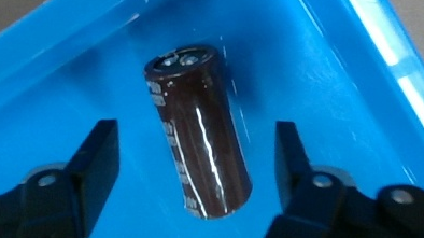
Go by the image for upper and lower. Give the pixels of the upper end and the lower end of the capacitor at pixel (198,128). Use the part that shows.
(179,48) and (219,218)
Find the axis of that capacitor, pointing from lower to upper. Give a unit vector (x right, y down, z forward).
x=-0.21, y=-0.88, z=-0.43
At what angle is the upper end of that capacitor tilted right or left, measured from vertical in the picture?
13 deg left
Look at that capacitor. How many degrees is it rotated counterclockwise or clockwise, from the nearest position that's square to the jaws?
11 deg counterclockwise
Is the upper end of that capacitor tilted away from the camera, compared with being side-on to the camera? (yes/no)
no
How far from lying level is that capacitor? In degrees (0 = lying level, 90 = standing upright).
1 deg
